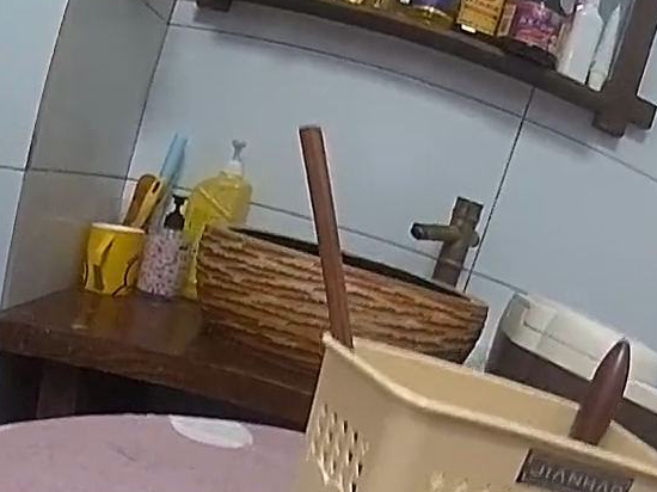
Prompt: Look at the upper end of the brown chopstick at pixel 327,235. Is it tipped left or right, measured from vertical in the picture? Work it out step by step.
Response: Ends: upper 309,125; lower 343,346
Result: left

